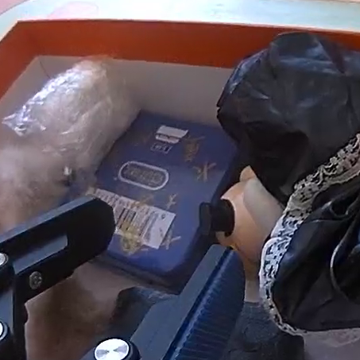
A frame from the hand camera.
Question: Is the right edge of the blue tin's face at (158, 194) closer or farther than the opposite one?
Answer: Closer

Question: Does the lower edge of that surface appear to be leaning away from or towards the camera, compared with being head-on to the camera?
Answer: Towards

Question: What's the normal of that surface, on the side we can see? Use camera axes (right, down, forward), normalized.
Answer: (-0.31, -0.58, -0.75)

